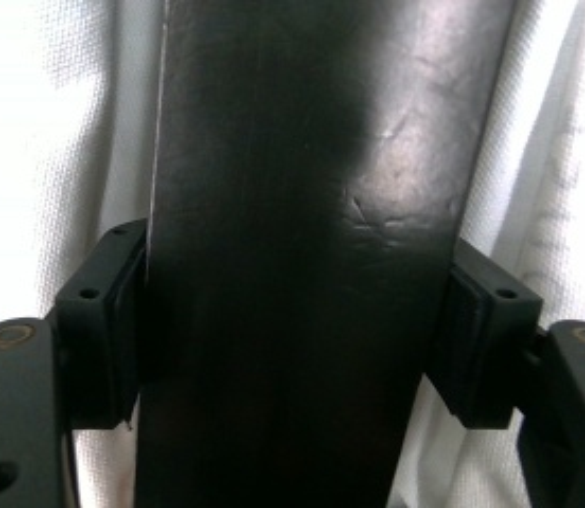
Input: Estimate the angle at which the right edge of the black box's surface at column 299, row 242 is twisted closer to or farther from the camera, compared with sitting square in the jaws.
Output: closer to the camera by 3°
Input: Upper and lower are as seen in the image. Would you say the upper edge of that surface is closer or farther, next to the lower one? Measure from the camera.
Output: closer
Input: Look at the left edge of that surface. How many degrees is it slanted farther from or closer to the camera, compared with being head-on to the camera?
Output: closer to the camera by 4°
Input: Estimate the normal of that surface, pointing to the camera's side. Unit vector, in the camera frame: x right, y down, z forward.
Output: x=0.05, y=0.28, z=-0.96
